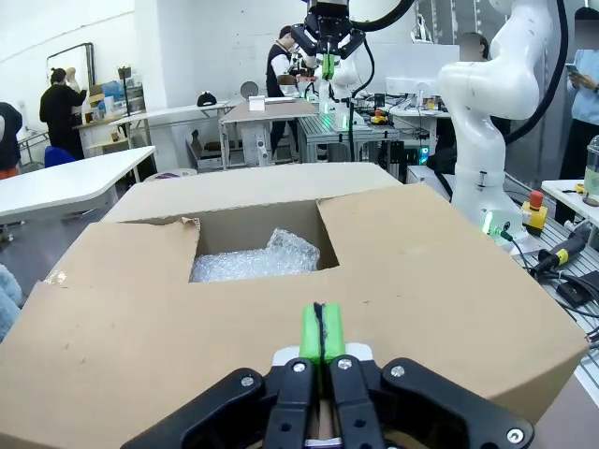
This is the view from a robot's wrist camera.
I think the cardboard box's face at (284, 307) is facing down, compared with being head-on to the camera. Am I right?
no
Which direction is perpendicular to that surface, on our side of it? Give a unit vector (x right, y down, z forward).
(-0.06, -0.90, -0.43)
